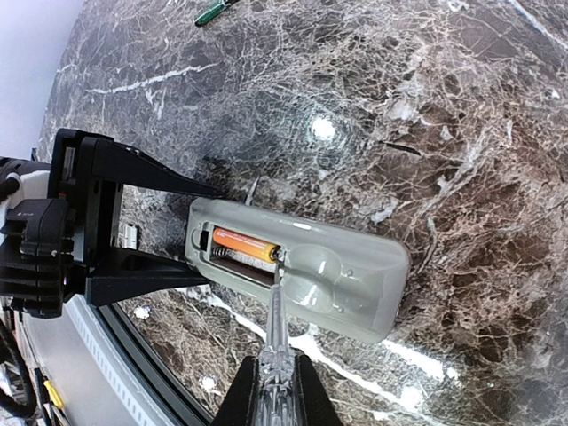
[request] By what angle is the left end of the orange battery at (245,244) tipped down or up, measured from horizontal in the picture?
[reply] up by 19 degrees
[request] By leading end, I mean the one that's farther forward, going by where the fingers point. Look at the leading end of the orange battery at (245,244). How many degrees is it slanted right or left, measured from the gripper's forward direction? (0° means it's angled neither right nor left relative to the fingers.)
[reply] left by 54 degrees
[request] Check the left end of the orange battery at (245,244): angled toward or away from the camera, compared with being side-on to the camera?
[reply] away
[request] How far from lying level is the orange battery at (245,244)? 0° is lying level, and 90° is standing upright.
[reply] 1 degree
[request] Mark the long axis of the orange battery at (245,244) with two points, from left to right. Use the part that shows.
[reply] (213,233) and (277,255)
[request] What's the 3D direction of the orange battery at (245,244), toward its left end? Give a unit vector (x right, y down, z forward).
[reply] (-0.82, -0.20, 0.53)
